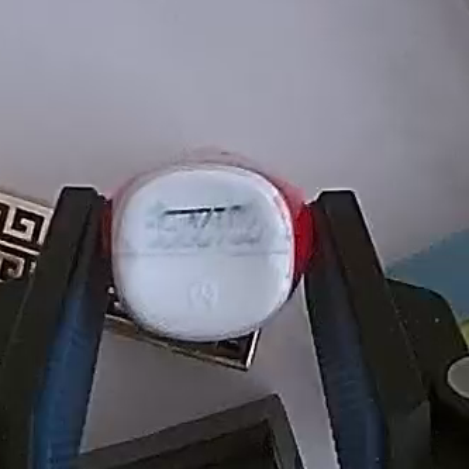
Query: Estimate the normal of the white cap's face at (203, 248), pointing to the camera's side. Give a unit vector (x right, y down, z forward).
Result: x=0.01, y=0.05, z=-1.00
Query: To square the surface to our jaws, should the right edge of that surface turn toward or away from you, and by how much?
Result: Turn it away from me by 2°.
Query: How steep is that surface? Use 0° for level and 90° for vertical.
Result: 5°.
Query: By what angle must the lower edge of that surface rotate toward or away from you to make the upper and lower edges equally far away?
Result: Turn it toward me by 4°.
